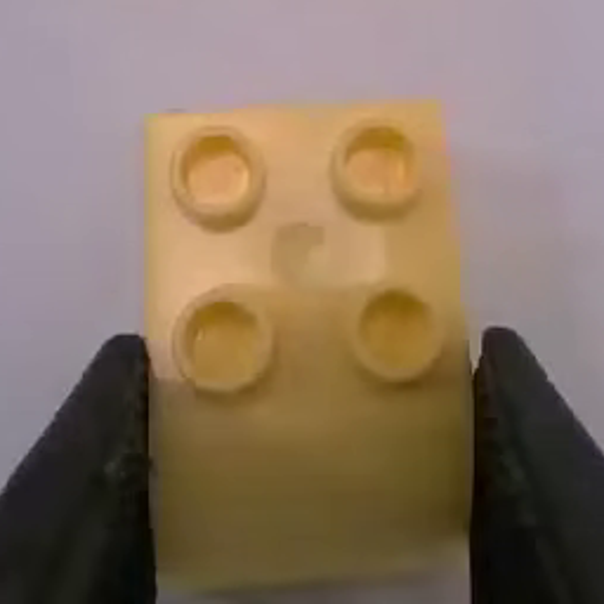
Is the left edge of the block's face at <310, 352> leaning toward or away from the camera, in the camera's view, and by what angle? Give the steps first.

Normal (right, down, forward): [0.01, 0.01, -1.00]
Result: 1 degree toward

